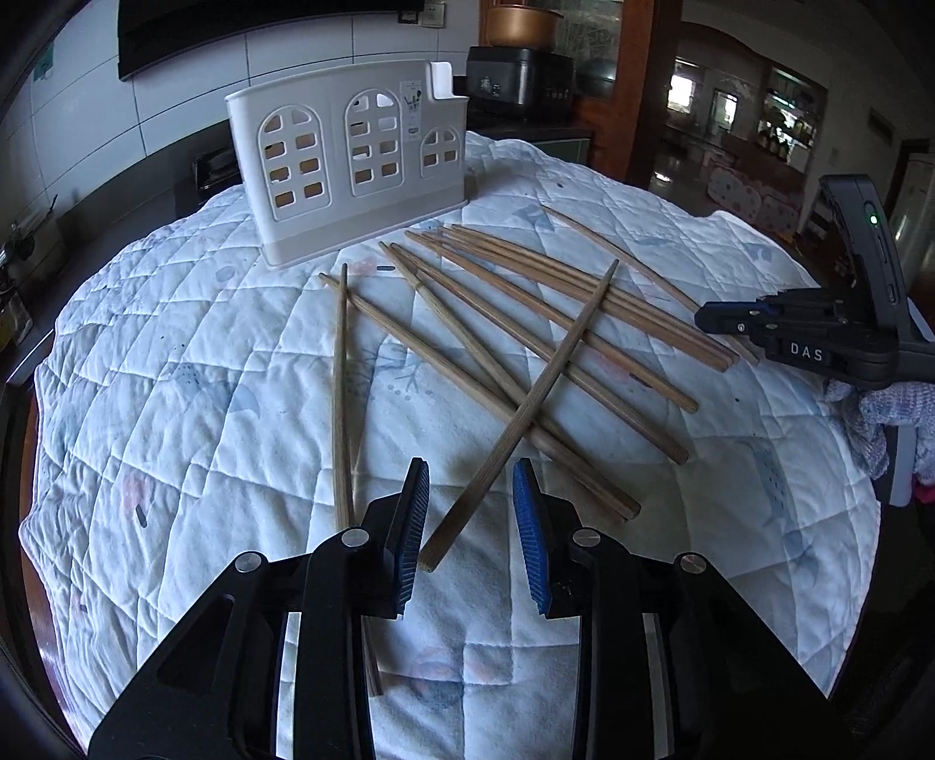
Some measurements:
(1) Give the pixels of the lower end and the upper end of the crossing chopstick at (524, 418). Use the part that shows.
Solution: (421, 567) and (616, 262)
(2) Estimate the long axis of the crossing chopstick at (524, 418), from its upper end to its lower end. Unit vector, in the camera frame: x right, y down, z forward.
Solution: (-0.53, 0.63, -0.57)
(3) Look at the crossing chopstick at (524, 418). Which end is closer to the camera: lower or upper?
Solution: lower
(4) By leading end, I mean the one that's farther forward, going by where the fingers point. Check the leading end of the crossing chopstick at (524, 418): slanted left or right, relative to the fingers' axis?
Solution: right
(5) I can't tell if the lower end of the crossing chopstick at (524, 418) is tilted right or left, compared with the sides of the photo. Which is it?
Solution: left
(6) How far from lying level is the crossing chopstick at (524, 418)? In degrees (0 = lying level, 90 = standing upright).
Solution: 1°
